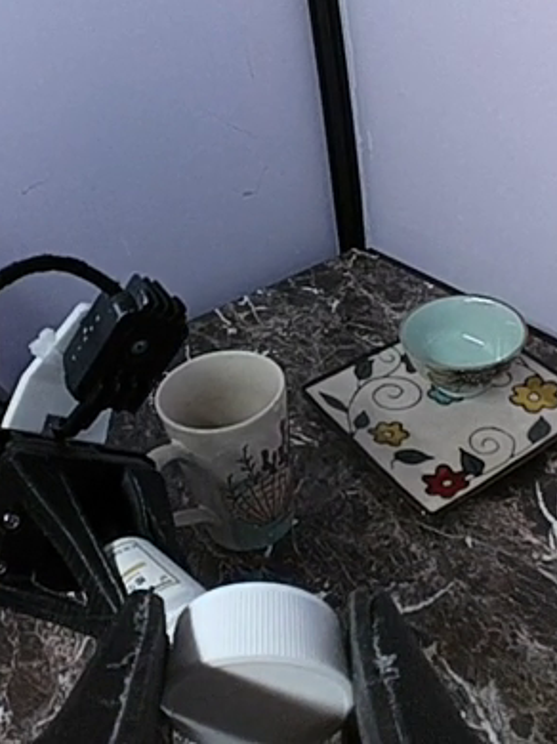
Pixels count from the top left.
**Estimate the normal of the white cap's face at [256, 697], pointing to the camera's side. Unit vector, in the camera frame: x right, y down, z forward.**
x=0.03, y=0.33, z=-0.94

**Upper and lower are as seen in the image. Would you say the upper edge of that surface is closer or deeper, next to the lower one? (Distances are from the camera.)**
closer

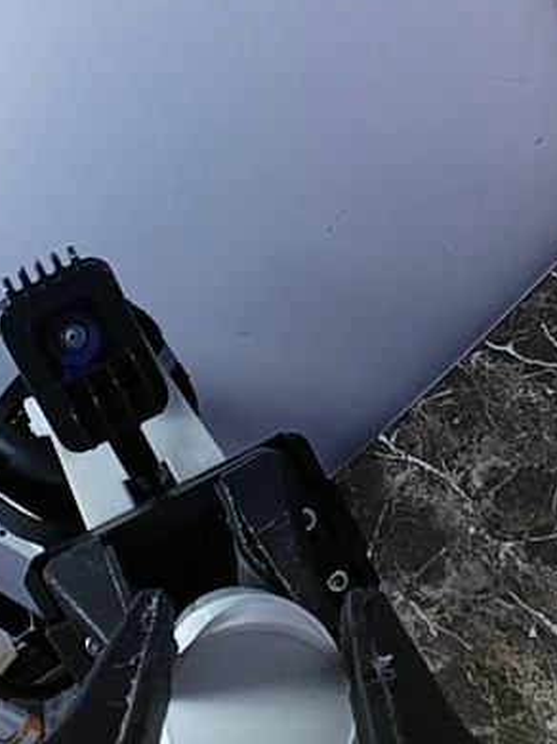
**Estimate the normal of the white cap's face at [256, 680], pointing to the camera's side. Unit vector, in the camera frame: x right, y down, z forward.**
x=0.11, y=-0.29, z=-0.95

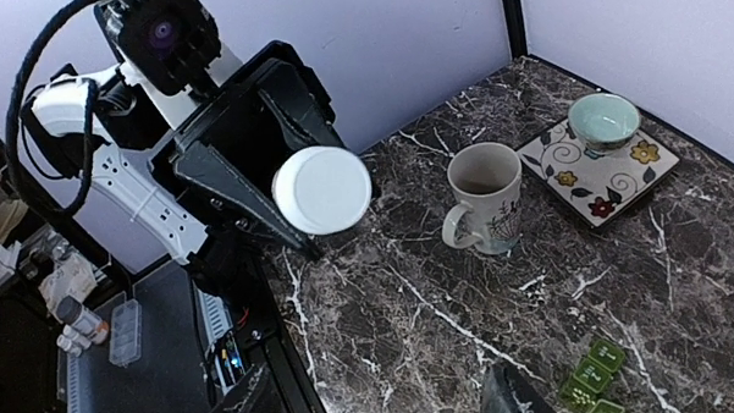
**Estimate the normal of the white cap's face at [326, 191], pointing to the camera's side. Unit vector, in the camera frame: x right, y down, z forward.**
x=0.28, y=0.05, z=-0.96

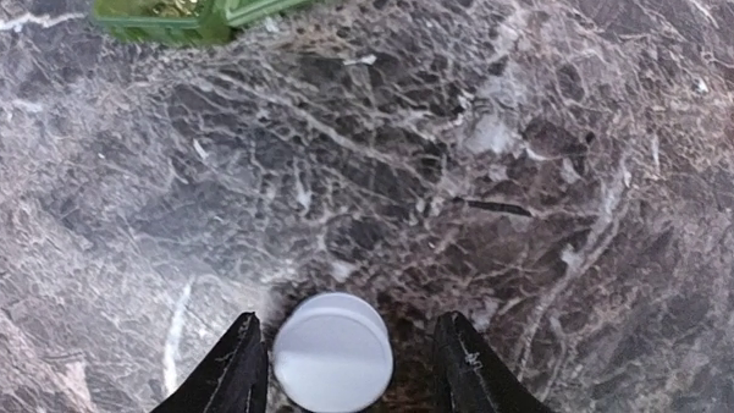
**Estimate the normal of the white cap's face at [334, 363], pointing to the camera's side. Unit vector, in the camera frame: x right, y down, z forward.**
x=-0.01, y=0.08, z=-1.00

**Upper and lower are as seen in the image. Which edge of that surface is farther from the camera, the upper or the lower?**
the lower edge

